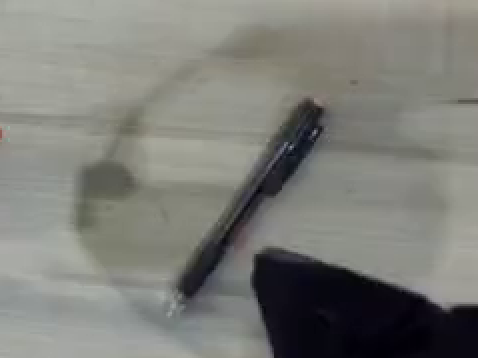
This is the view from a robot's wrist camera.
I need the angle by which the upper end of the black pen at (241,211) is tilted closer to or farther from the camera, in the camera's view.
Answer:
7 degrees closer
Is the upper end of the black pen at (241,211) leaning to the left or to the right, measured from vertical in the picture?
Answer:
Right
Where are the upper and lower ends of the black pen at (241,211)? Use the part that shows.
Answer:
(320,105) and (165,312)
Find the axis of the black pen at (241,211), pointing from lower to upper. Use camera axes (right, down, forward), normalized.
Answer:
x=0.58, y=-0.81, z=-0.09
